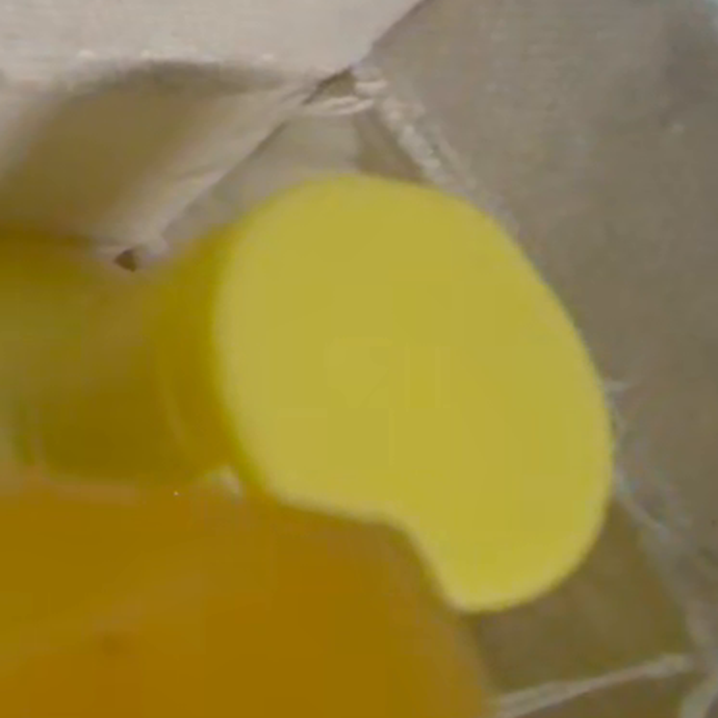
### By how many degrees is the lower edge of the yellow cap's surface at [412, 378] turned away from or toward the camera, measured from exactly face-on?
Toward by 12°.

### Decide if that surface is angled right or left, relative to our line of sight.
Right.

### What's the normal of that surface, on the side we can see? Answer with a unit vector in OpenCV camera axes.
x=0.55, y=-0.18, z=-0.81

